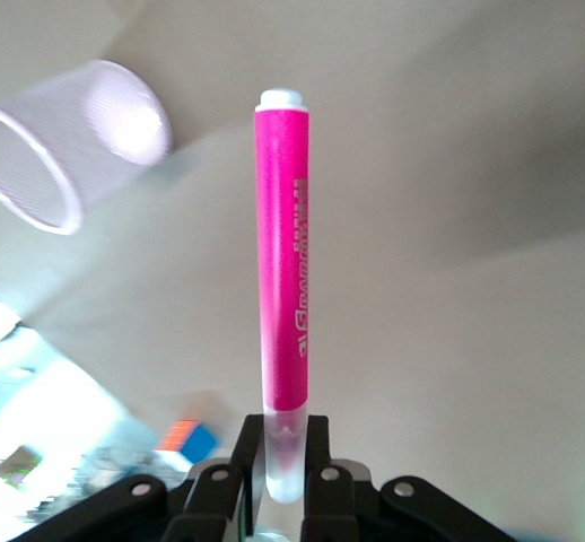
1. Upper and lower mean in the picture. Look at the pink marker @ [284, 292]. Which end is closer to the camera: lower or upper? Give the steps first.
Ends: upper [282, 89]; lower [286, 501]
Axis, lower to upper (right, down, forward): [0.00, -0.93, -0.36]
Result: the upper end
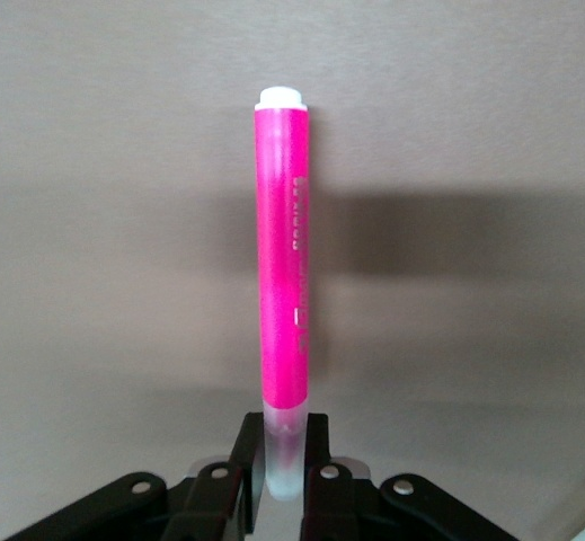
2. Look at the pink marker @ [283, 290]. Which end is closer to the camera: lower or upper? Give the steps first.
Ends: upper [282, 87]; lower [285, 499]
Axis, lower to upper (right, down, forward): [0.00, -0.97, -0.24]
Result: the upper end
